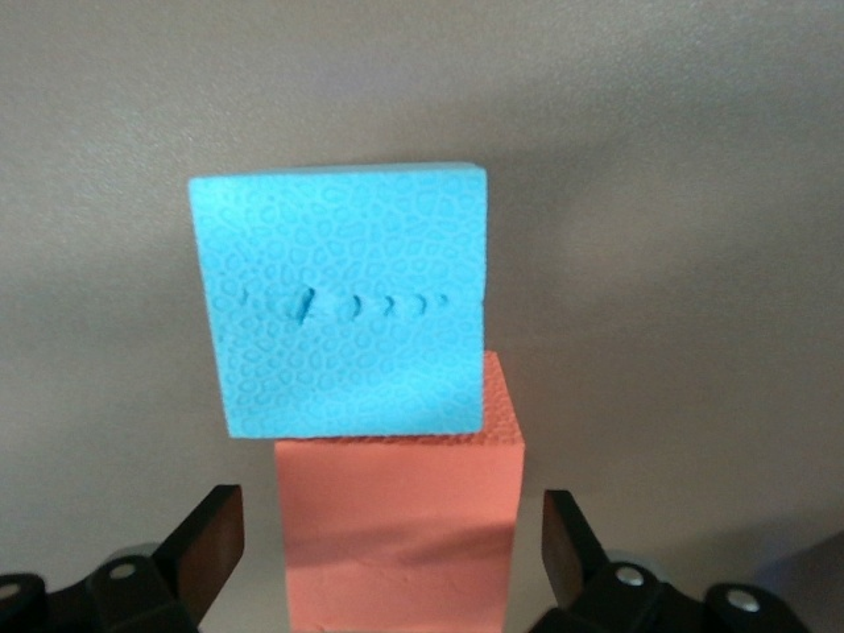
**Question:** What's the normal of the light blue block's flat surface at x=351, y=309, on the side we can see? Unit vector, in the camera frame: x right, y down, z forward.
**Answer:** (-0.01, 0.31, -0.95)

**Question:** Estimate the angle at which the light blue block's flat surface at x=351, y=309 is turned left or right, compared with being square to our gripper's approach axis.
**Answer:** 0 deg

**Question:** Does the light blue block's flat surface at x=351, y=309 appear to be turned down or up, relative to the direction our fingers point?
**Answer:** down

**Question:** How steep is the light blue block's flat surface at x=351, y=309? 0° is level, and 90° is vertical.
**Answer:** 0 deg

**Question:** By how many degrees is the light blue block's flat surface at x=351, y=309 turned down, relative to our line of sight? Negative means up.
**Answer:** 18

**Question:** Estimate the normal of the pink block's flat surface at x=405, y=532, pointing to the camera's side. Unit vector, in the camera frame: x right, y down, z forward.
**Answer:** (-0.01, 0.32, -0.95)

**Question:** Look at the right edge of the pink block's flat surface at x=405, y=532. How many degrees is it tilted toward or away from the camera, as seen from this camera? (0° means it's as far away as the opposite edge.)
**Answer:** 3 deg toward

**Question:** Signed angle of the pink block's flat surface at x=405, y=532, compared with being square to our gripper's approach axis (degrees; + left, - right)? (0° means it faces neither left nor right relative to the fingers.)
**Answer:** 1

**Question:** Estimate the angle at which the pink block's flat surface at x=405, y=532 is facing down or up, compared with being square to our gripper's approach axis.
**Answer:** 14 deg down

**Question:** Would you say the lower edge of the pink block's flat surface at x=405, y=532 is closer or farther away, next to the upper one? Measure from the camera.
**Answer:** farther away

